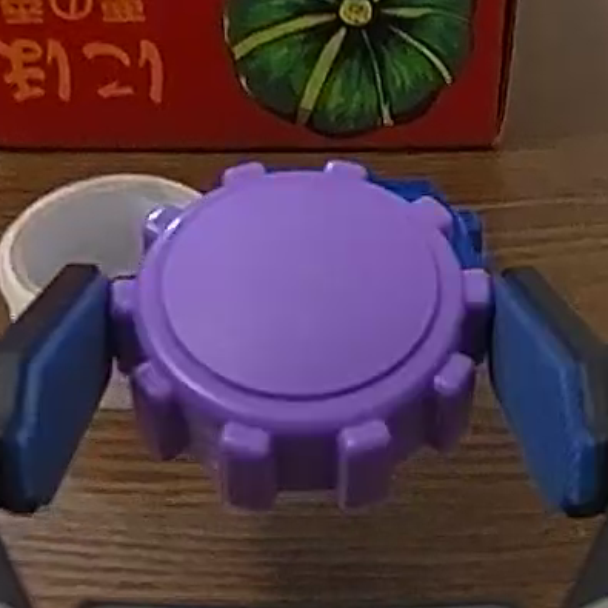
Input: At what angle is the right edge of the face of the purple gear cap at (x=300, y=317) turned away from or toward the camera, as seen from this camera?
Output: Away by 1°.
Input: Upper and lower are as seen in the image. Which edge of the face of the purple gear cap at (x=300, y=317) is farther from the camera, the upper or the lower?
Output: Upper.
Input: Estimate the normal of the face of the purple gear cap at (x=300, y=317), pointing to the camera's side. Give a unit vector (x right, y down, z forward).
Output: (0.01, -0.50, -0.86)
